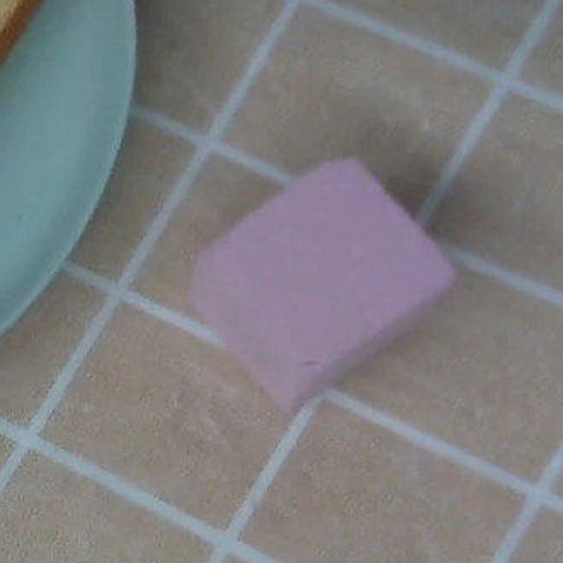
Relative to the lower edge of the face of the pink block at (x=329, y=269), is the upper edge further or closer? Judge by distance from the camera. Further
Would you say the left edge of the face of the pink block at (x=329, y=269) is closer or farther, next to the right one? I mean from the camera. Closer
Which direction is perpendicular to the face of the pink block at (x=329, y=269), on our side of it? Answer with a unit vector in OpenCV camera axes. (0.11, -0.29, -0.95)
